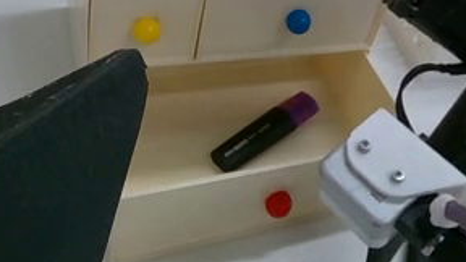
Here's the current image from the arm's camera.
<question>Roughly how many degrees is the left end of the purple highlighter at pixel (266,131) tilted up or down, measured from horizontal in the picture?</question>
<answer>Down by 35 degrees.</answer>
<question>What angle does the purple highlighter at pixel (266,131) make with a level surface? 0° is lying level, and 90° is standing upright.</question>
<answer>7 degrees.</answer>
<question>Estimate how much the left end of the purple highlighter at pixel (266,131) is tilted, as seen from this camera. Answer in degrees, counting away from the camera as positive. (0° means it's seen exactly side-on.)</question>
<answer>-28</answer>
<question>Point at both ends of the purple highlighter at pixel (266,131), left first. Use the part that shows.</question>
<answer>(216,166) and (314,98)</answer>
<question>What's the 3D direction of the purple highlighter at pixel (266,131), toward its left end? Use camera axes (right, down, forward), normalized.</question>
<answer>x=-0.76, y=0.50, z=-0.42</answer>
